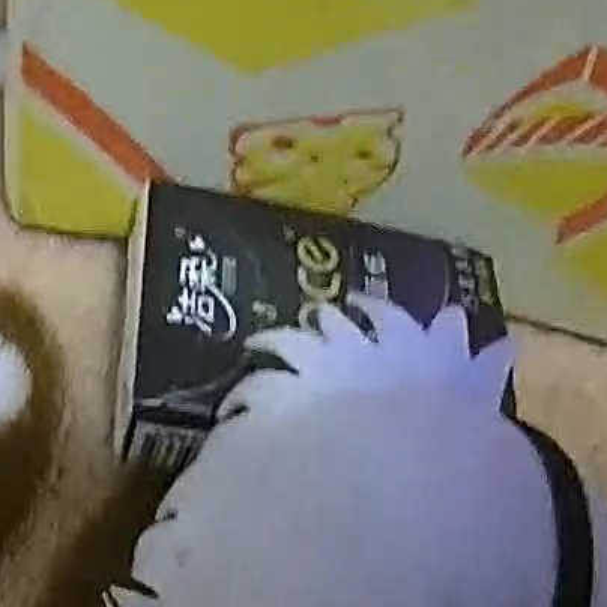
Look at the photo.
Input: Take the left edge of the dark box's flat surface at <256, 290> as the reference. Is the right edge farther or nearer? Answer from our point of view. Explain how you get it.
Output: Normal (right, down, forward): [0.29, -0.55, -0.79]
Result: farther
